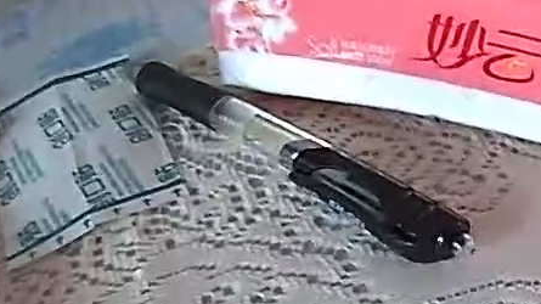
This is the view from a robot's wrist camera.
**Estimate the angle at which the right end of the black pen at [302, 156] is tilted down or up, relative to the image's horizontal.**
Down by 30 degrees

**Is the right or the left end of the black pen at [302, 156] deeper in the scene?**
The left end

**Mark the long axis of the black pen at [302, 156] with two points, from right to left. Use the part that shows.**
[462, 255] and [138, 67]

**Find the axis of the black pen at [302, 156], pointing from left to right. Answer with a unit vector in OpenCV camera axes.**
[0.64, 0.40, -0.66]

